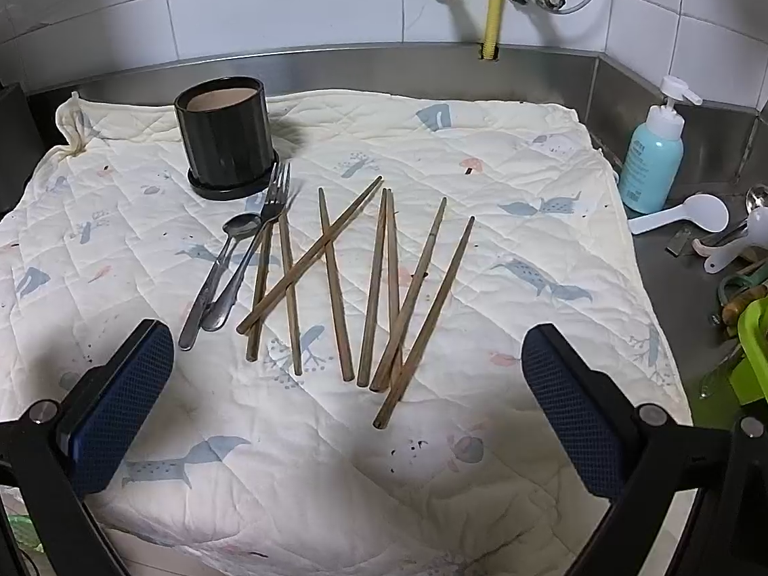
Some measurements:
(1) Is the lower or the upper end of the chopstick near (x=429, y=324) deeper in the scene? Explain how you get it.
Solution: Ends: upper (x=473, y=216); lower (x=379, y=429)
Axis, lower to upper (right, down, forward): [0.38, -0.67, 0.64]
Result: Upper.
